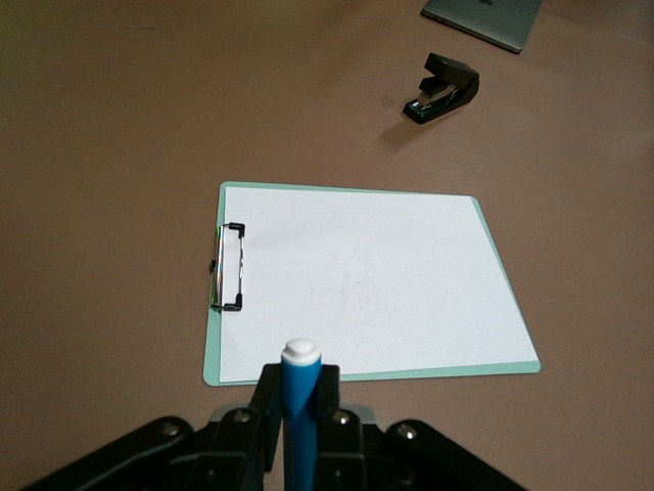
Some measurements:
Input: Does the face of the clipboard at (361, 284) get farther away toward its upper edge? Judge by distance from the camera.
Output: yep
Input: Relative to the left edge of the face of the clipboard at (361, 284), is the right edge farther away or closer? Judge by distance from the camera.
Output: farther away
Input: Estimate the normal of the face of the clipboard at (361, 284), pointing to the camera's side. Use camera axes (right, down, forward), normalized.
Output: x=0.18, y=-0.57, z=-0.80
